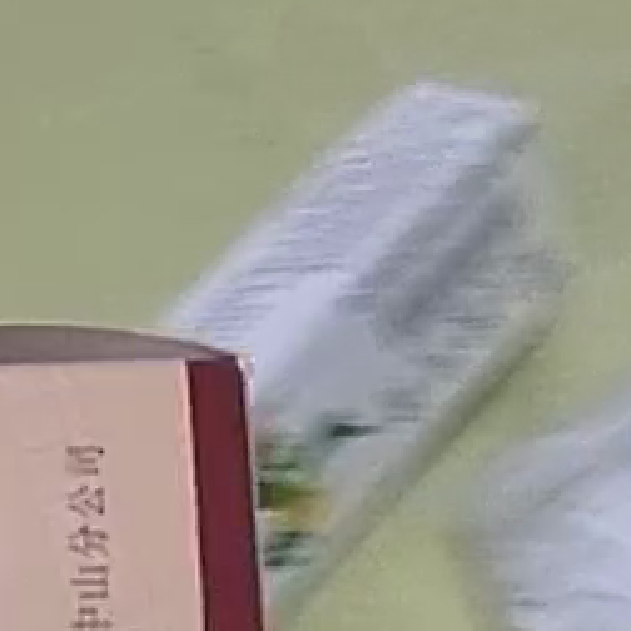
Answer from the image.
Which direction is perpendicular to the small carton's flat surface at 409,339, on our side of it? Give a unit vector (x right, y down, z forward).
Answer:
(0.69, 0.16, -0.71)
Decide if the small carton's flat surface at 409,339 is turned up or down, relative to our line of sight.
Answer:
down
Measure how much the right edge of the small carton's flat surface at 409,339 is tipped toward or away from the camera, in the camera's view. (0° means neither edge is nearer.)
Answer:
47° away
